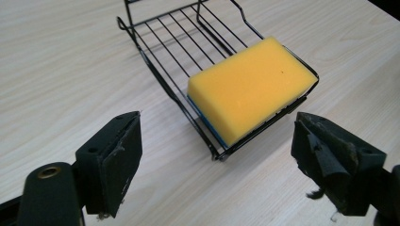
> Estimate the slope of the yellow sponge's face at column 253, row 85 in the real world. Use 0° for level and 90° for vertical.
2°
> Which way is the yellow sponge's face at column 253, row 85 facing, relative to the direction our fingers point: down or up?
up
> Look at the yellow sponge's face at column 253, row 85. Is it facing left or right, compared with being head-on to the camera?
right
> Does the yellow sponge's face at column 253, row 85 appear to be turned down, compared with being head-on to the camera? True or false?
false
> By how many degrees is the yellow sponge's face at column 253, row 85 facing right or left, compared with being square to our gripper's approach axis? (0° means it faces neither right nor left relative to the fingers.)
9° right
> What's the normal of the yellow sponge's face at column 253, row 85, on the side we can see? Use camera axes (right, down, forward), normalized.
(0.12, -0.43, -0.90)
